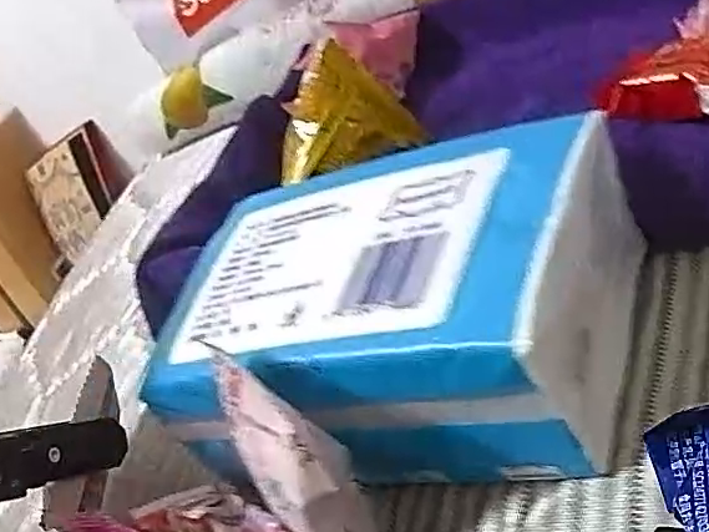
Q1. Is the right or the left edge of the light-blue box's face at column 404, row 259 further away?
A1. Left.

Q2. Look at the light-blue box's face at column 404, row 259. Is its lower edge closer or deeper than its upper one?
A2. Closer.

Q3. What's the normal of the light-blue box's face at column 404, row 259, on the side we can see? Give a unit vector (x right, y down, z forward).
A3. (-0.53, -0.67, -0.52)

